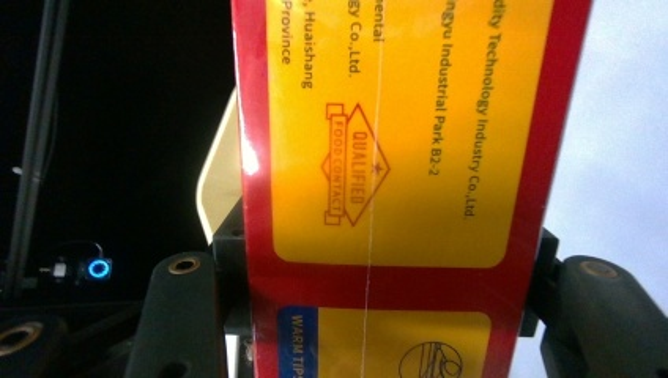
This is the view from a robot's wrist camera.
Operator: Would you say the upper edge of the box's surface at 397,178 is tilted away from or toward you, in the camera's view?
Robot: Toward
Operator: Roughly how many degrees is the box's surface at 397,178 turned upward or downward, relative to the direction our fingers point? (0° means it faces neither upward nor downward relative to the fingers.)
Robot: Down by 1 degree
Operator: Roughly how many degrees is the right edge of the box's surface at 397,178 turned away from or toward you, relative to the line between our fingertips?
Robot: Toward by 2 degrees
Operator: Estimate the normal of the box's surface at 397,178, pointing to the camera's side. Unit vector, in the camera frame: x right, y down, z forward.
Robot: [-0.03, 0.33, -0.94]
